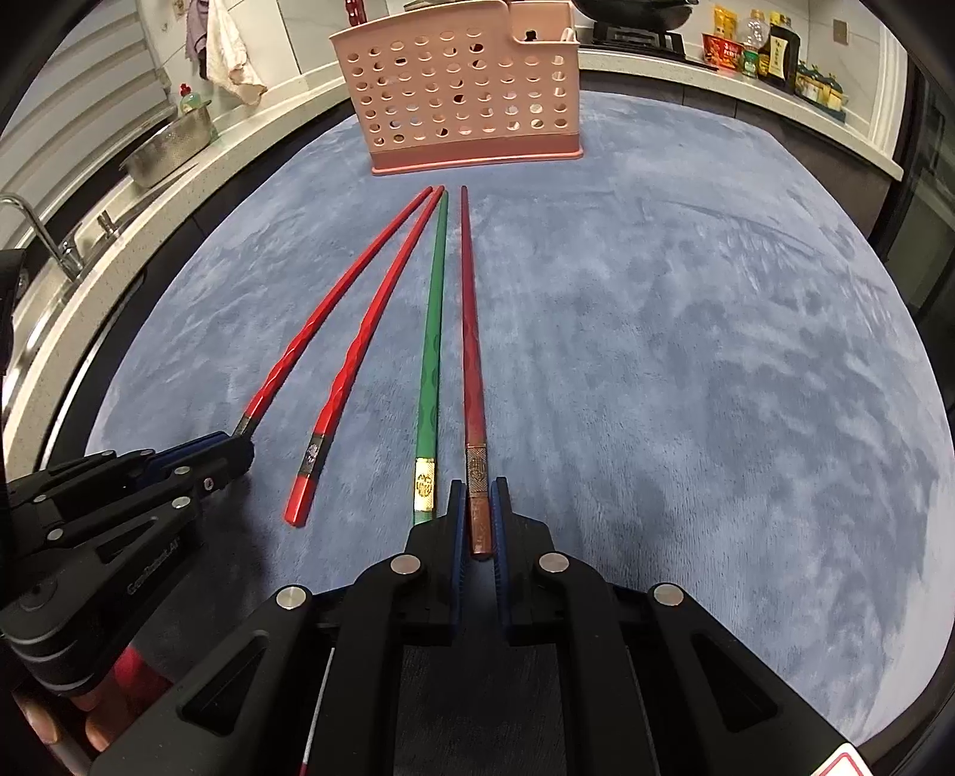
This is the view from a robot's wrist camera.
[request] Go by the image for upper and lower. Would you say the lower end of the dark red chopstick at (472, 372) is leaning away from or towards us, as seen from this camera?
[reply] towards
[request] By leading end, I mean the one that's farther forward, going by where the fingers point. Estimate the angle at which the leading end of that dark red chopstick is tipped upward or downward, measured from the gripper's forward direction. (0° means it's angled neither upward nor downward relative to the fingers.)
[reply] up by 44°
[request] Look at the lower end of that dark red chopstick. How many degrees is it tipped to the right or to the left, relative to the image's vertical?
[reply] right by 3°
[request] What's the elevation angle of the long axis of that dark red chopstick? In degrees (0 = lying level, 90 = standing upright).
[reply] 1°
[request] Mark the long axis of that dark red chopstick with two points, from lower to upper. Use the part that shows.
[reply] (481, 559) and (464, 186)
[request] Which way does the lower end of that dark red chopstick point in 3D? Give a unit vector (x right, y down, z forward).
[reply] (0.05, 0.83, -0.55)
